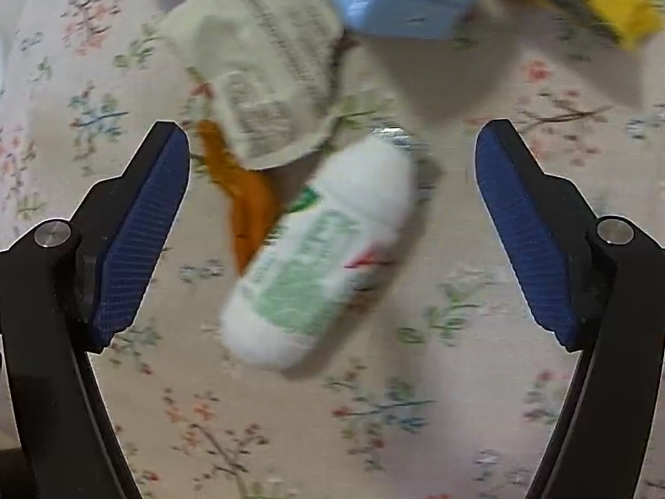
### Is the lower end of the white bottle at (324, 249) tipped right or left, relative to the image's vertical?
left

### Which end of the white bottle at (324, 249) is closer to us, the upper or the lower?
the upper end

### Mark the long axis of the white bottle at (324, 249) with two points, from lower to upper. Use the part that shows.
(239, 359) and (405, 133)

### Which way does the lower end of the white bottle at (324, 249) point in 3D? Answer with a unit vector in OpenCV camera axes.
x=-0.56, y=0.81, z=0.19

